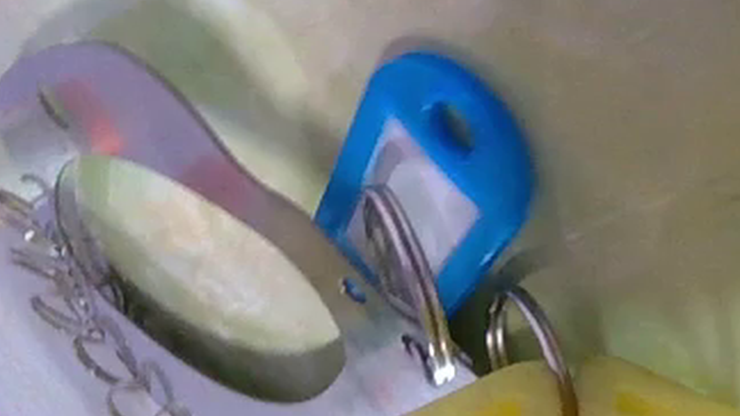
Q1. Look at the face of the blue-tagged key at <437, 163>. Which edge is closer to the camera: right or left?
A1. the right edge

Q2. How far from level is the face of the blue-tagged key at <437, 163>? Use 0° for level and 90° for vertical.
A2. 4 degrees

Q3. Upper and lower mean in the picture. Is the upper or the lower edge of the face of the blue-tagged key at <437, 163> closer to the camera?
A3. the upper edge

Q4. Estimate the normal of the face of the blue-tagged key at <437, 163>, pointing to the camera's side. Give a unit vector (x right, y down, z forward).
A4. (-0.74, 0.51, -0.44)

